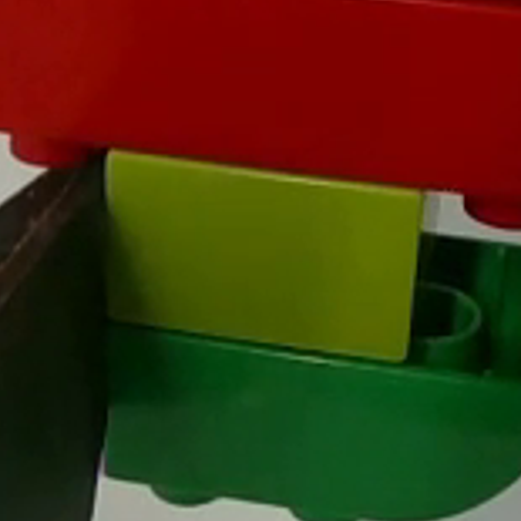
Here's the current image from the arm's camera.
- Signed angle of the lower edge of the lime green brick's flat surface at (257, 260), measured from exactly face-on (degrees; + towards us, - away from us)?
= -28
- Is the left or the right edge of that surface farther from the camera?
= the left edge
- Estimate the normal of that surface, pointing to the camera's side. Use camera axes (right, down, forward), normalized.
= [-0.24, 0.46, -0.85]
